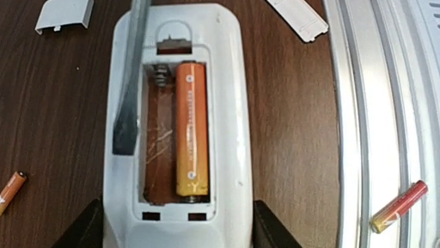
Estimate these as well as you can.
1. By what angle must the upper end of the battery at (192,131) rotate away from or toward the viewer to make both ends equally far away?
Turn it 11° toward the viewer.
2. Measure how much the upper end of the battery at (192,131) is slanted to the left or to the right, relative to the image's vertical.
1° left.
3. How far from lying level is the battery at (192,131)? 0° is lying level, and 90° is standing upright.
4°.
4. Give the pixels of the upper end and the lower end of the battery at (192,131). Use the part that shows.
(190,62) and (193,201)
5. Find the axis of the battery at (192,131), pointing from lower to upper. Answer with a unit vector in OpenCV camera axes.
(-0.05, -0.98, 0.20)
